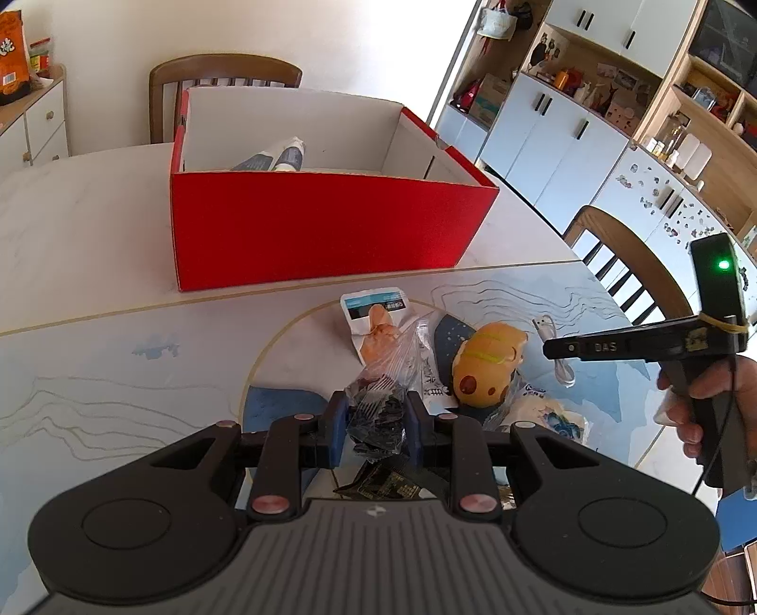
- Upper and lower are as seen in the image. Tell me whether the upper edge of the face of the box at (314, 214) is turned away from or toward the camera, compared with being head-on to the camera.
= toward
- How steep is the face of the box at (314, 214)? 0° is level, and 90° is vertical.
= 87 deg
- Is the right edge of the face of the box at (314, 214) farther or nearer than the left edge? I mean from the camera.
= farther
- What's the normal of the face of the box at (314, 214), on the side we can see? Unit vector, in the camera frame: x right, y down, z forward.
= (0.37, 0.79, -0.49)
